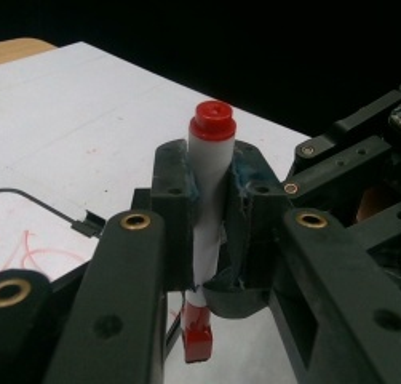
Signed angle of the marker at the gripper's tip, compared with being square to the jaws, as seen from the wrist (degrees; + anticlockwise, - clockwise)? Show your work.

Ends: lower [190, 362]; upper [219, 101]
Axis, upper to lower (right, down, forward): x=-0.09, y=0.89, z=0.45
Fingers: x=-0.04, y=-0.30, z=0.95
Result: -4

